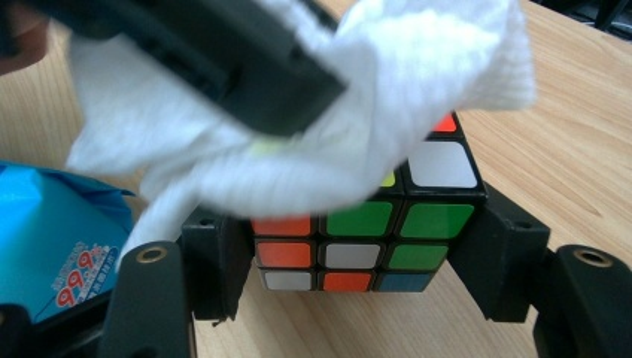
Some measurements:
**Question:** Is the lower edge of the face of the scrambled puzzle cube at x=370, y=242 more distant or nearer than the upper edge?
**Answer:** more distant

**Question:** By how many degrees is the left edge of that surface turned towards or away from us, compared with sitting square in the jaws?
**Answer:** 0°

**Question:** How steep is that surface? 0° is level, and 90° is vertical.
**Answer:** 80°

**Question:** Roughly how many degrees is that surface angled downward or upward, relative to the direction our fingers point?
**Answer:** 26° down

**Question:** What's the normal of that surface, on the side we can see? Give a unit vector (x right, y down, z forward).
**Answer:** x=0.00, y=0.68, z=-0.73

